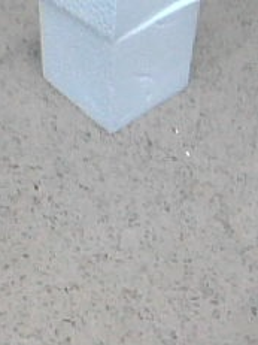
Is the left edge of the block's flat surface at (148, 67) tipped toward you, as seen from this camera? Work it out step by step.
Normal (right, down, forward): [0.67, 0.56, -0.49]
Result: yes
